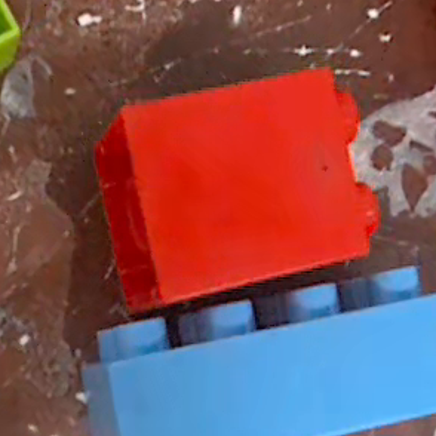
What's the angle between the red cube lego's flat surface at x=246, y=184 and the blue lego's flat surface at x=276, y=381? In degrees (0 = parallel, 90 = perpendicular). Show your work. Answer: Normal (right, down, forward): [0.29, -0.14, -0.95]
Other normal: [0.28, -0.13, -0.95]
Result: 0°
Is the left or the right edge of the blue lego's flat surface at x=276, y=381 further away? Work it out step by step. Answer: Normal (right, down, forward): [0.28, -0.13, -0.95]
Result: the right edge
